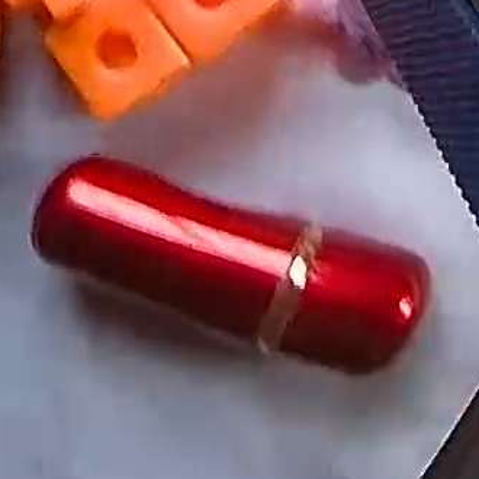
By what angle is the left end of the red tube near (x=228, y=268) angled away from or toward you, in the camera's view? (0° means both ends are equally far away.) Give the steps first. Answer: Ends: left (x=44, y=190); right (x=417, y=328)
Axis, right to left (right, down, forward): (-0.91, -0.39, 0.12)
Result: away from me by 7 degrees
